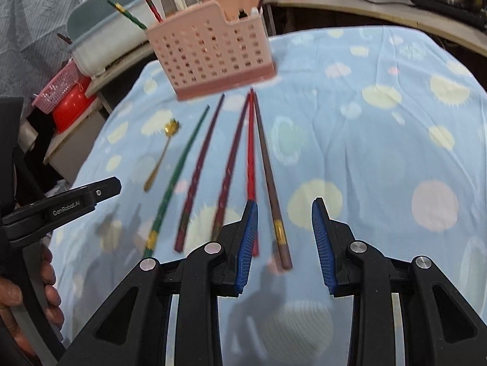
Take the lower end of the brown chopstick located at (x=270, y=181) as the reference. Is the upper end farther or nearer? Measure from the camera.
farther

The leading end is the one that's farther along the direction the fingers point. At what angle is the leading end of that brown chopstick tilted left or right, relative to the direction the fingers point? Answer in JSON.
{"direction": "left", "degrees": 13}

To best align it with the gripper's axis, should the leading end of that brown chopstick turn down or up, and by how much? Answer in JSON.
{"turn": "down", "degrees": 31}

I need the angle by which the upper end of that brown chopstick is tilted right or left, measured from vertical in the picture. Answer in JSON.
{"direction": "left", "degrees": 11}

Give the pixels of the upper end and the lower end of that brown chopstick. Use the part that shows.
(x=254, y=91) and (x=288, y=270)

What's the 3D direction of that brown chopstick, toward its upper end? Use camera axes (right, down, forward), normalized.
(-0.07, -0.79, 0.61)

